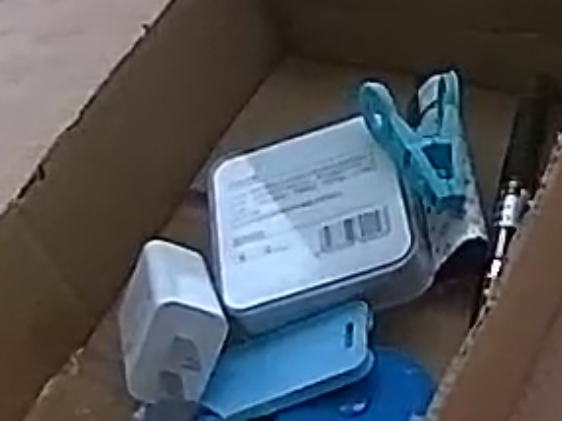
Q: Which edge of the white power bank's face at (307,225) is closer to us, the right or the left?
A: the right edge
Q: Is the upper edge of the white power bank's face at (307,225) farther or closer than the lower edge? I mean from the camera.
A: farther
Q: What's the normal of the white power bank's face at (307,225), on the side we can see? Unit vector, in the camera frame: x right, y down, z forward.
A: (-0.37, -0.59, -0.72)
